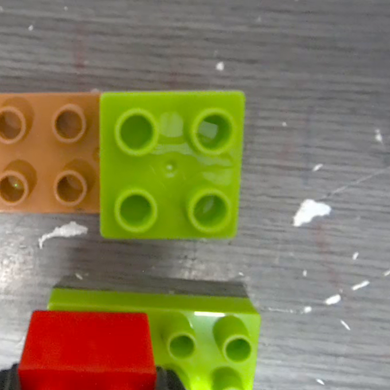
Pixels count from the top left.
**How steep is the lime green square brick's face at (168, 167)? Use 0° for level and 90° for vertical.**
2 degrees.

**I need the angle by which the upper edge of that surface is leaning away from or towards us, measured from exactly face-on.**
11 degrees towards.

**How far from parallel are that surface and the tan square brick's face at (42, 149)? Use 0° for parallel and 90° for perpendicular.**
4 degrees.

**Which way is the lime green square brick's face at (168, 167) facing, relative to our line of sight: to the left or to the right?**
Right.

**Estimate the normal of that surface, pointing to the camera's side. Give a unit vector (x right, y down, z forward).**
x=0.22, y=0.26, z=-0.94

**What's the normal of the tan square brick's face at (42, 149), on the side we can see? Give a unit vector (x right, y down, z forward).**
x=0.16, y=0.23, z=-0.96

